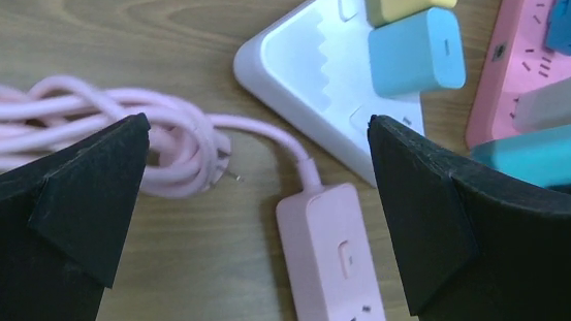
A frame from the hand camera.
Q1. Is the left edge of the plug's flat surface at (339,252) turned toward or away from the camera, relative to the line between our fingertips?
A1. Toward

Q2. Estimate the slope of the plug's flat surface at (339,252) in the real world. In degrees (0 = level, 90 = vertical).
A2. 18 degrees

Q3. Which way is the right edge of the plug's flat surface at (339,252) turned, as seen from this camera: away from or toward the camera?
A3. Away

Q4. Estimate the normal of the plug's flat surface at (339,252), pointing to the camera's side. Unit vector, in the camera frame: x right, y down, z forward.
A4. [0.63, -0.08, -0.78]

